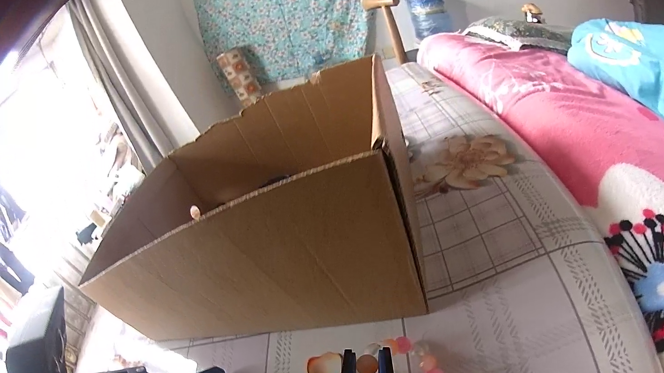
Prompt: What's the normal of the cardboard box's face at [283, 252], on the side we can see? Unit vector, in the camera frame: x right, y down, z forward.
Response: (-0.09, 0.61, -0.79)

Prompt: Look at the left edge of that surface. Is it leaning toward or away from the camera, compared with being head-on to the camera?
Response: away

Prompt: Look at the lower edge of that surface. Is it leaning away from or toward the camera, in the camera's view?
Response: away

